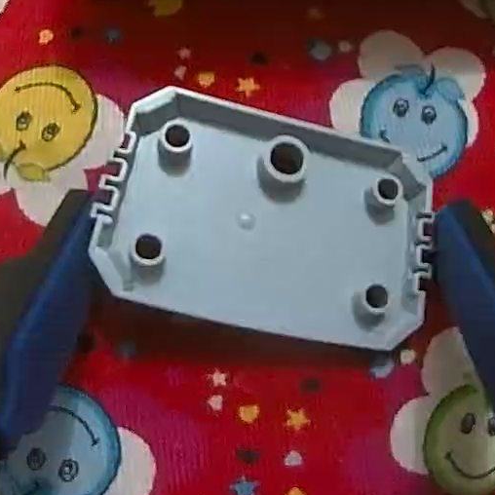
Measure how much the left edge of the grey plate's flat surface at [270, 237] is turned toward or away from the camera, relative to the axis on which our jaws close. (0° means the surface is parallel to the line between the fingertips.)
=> Toward by 9°
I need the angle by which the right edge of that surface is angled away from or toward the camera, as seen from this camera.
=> Away by 10°
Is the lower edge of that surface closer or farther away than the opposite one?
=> Closer
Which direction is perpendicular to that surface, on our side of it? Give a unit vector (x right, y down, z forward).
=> (0.14, -0.24, -0.96)
